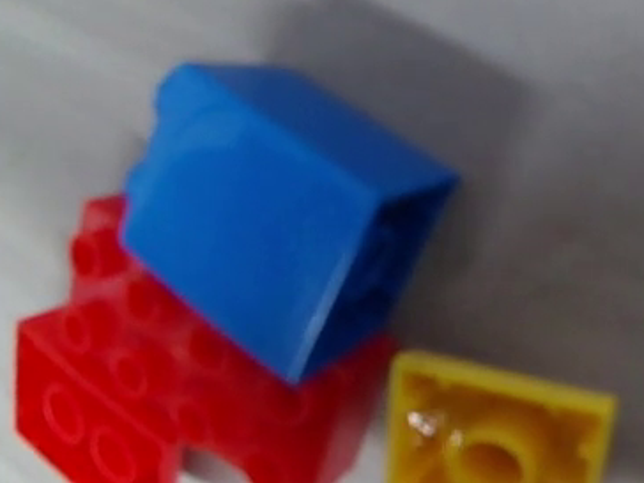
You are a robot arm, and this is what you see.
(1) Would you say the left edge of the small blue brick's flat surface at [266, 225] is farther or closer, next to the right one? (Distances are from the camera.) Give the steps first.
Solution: Normal (right, down, forward): (-0.50, 0.18, -0.85)
Result: Farther
